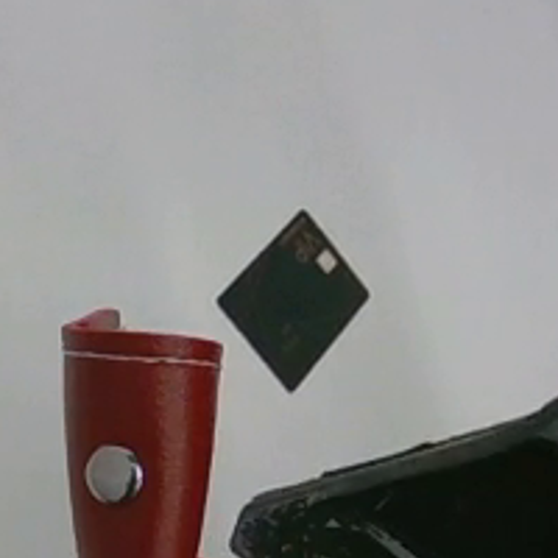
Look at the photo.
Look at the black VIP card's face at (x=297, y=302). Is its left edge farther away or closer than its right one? closer
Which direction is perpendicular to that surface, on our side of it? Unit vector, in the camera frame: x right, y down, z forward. (0.64, -0.40, -0.65)
